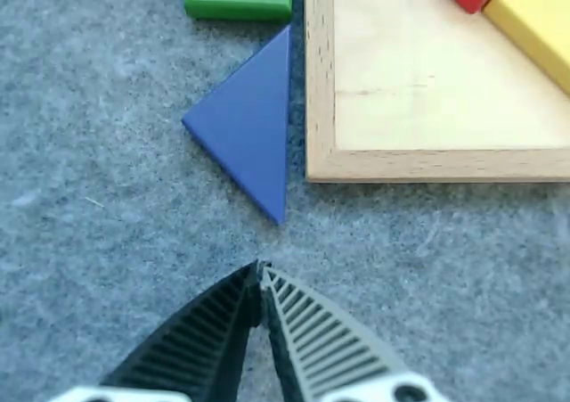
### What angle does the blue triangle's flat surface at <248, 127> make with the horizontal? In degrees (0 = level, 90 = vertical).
1°

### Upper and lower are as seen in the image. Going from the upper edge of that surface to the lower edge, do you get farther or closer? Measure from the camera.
closer

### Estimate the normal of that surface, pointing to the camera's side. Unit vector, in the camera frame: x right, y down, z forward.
(0.03, -0.11, -0.99)

